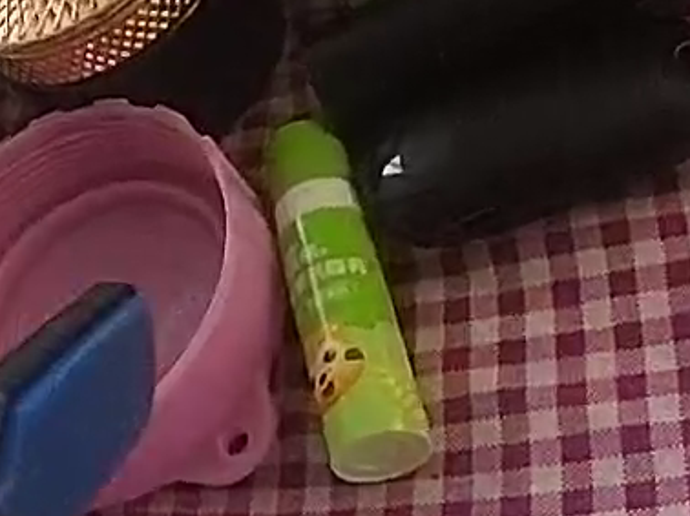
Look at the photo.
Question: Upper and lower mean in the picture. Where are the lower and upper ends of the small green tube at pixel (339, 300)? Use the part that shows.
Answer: (389, 482) and (292, 117)

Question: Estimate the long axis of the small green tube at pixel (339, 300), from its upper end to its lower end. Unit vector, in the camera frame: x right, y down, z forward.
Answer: x=0.20, y=0.75, z=-0.63

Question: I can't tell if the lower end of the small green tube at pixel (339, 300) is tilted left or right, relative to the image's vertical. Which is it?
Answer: Right.

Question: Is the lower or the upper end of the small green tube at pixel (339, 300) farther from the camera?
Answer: The upper end.

